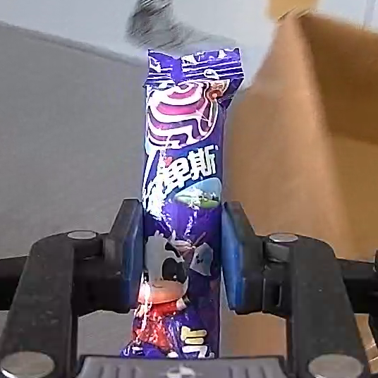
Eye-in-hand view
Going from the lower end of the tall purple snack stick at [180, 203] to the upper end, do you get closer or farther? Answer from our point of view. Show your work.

Ends: upper [184, 46]; lower [177, 359]
Axis, lower to upper (right, down, forward): (0.01, -0.96, 0.29)
Result: farther

